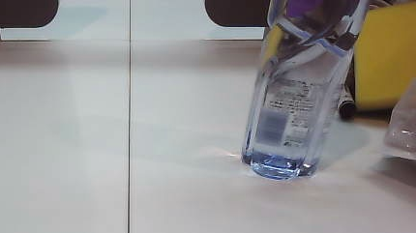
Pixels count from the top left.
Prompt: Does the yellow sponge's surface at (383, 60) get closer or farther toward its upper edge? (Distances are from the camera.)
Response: farther

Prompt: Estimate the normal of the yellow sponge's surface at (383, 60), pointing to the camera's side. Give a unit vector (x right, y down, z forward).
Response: [-0.24, -0.33, -0.91]

